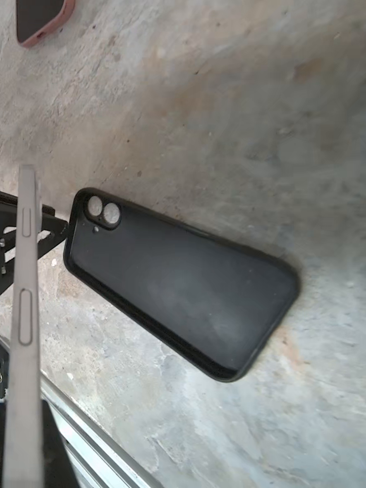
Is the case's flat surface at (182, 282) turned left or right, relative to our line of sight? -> left
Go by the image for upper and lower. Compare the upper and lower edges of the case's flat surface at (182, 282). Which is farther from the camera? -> lower
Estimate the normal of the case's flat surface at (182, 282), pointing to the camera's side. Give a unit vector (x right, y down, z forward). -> (-0.43, 0.09, -0.90)
